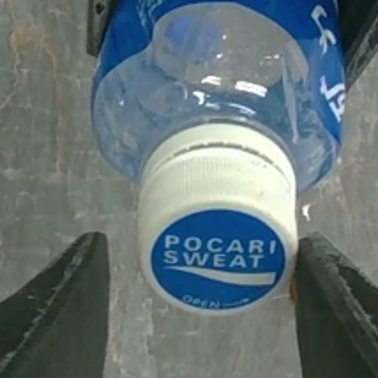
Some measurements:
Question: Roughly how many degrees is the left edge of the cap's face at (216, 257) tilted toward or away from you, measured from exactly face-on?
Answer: away by 3 degrees

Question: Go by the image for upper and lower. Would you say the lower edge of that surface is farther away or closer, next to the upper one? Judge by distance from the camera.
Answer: farther away

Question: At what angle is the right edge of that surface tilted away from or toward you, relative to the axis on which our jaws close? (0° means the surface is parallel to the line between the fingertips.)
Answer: toward by 3 degrees

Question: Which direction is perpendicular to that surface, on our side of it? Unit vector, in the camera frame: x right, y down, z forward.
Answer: (-0.08, 0.45, -0.89)

